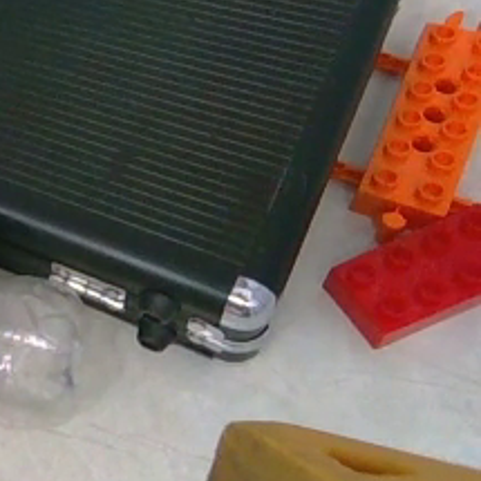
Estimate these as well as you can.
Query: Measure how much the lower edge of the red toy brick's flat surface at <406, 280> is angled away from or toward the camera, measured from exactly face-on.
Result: 20° toward the camera
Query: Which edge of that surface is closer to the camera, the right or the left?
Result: the left edge
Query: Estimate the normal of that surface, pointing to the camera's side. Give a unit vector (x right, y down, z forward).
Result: (0.13, -0.36, -0.92)
